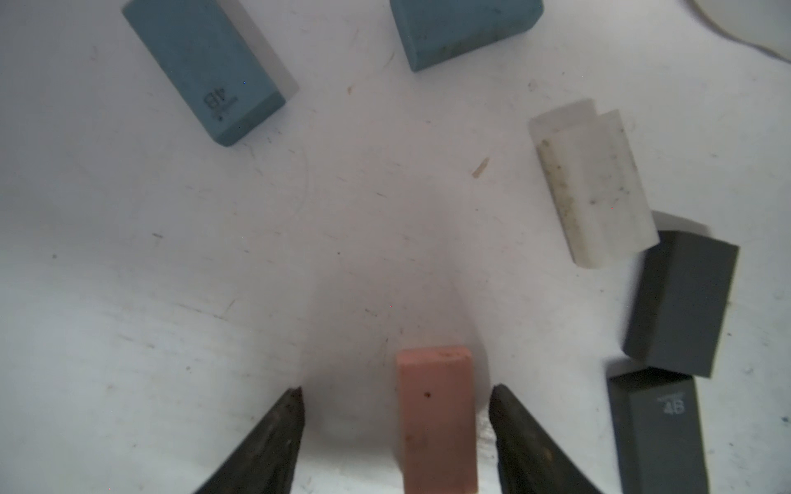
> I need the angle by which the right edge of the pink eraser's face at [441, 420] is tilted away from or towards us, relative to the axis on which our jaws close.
2 degrees away.
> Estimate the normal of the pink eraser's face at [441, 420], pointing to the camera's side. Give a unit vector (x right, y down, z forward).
(0.05, 0.05, -1.00)
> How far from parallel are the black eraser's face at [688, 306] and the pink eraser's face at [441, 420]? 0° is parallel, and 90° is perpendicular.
2 degrees.
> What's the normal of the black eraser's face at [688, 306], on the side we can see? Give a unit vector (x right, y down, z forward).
(0.02, 0.07, -1.00)
